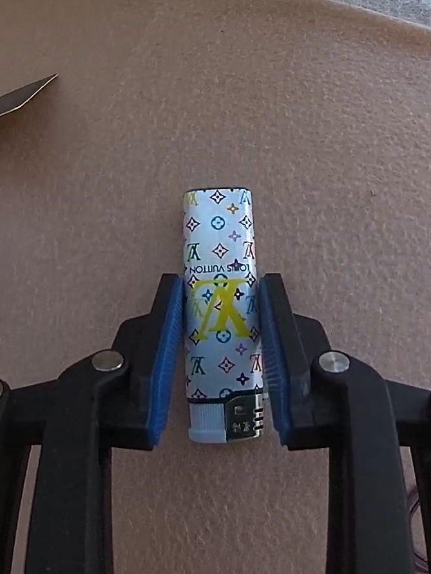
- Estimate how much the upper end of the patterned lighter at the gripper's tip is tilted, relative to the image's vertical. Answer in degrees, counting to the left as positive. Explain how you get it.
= Ends: upper (222,187); lower (223,443)
Result: 0
